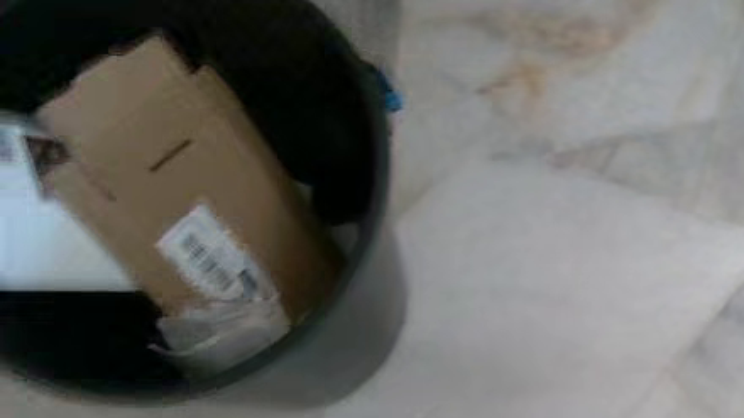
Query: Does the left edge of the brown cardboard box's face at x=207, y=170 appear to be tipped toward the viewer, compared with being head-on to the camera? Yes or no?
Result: Yes
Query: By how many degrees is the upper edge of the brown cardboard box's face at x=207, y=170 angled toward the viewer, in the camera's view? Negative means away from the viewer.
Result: -5
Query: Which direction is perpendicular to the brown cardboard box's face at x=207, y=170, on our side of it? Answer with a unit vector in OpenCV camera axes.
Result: (0.51, -0.04, -0.86)
